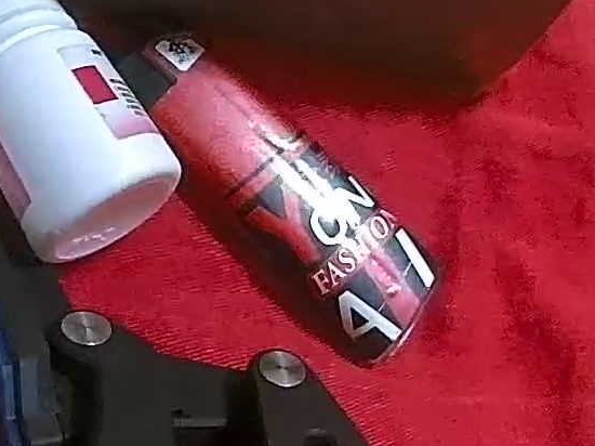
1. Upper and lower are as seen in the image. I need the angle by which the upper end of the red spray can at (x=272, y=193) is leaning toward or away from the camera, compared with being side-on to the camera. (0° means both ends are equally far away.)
Toward by 4°.
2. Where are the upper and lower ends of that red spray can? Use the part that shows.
(x=132, y=43) and (x=397, y=350)
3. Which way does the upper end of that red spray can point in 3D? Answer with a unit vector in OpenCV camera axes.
[-0.68, -0.73, -0.12]
